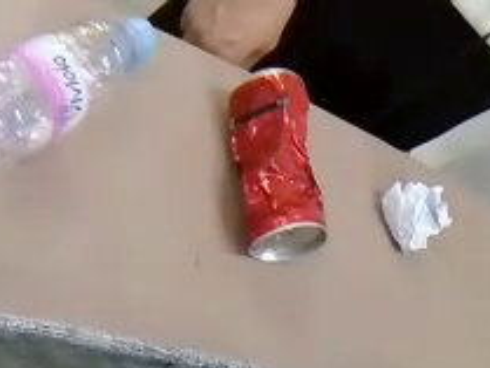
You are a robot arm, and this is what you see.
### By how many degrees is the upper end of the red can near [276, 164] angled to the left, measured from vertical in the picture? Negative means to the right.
9

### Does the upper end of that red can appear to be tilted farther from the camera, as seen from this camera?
yep

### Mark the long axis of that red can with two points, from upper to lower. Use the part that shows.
[261, 70] and [292, 258]

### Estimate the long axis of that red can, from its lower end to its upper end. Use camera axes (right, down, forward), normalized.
(-0.17, -0.90, 0.40)

